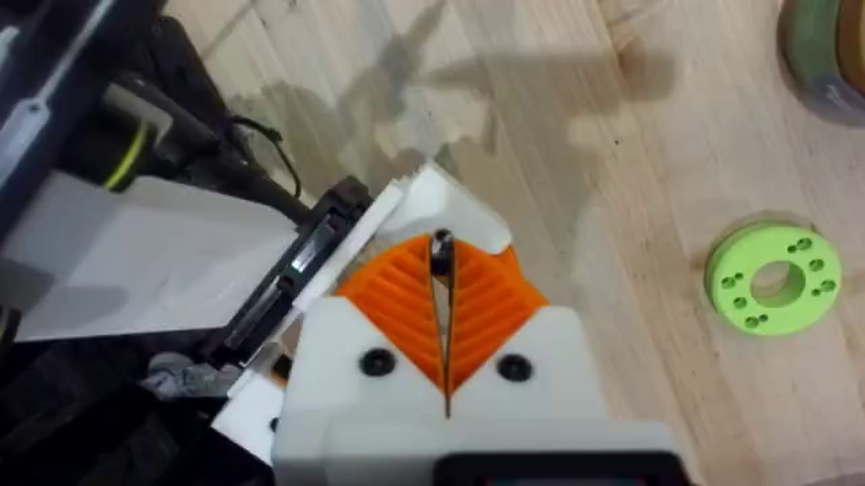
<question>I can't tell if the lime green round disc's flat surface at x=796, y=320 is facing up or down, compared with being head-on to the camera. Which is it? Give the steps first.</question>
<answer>Normal (right, down, forward): (-0.14, 0.30, -0.94)
Result: down</answer>
